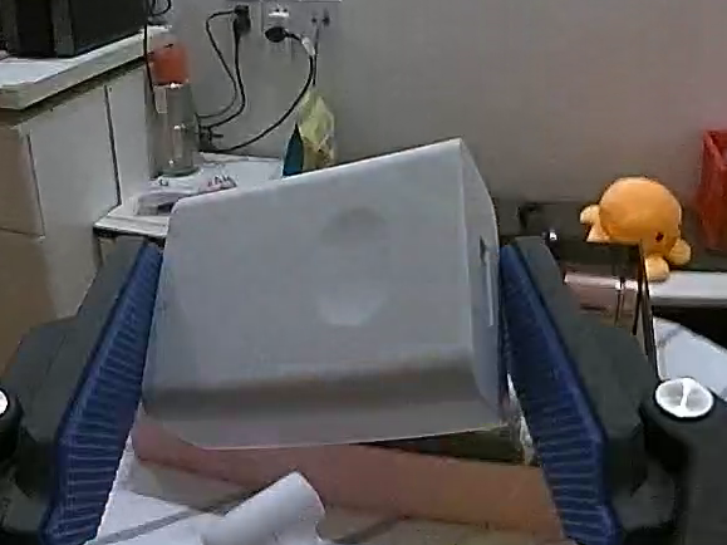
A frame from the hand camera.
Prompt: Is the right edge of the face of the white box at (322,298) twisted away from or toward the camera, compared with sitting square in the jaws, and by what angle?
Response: 20 degrees toward

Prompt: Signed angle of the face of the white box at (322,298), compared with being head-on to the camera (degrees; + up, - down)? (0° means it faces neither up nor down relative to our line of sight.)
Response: 21

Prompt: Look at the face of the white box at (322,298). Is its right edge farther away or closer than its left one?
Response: Closer

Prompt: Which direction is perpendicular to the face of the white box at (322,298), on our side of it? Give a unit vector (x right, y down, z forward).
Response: x=-0.30, y=-0.36, z=-0.88

